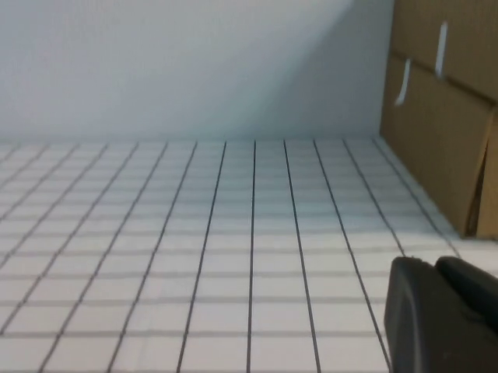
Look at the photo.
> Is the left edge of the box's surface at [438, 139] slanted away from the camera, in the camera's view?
Yes
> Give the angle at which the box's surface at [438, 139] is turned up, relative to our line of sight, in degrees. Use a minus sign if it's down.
-1
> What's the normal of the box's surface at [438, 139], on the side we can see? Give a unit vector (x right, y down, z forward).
(-1.00, 0.03, -0.01)
